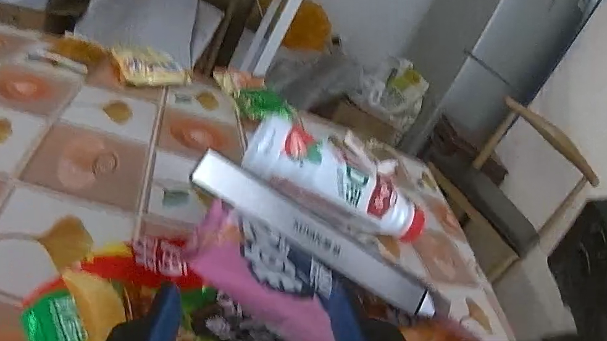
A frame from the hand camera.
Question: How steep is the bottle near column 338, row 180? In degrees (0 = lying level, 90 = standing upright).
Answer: 5°

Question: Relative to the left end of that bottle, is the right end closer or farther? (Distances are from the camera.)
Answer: Farther

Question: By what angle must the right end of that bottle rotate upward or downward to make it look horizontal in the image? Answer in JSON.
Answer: {"turn": "up", "degrees": 30}

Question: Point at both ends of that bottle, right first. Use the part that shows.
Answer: column 421, row 230 and column 253, row 133

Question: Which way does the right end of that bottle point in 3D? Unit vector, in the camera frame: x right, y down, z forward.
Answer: x=0.84, y=0.47, z=0.27

